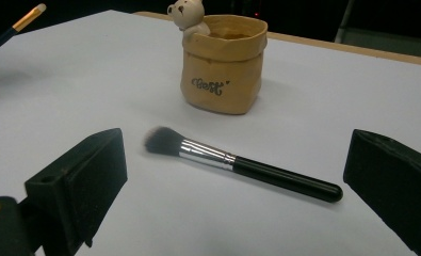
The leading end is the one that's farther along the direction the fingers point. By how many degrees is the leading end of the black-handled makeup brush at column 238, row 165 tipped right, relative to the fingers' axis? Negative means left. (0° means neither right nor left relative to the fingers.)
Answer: -67
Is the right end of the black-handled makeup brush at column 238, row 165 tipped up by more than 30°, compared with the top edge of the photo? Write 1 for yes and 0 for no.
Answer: 0
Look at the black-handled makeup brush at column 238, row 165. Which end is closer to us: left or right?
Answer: right
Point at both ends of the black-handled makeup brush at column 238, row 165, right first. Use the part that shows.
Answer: column 342, row 197 and column 146, row 136
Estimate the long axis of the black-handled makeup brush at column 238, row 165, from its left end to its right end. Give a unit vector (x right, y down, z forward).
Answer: x=0.91, y=0.25, z=-0.33
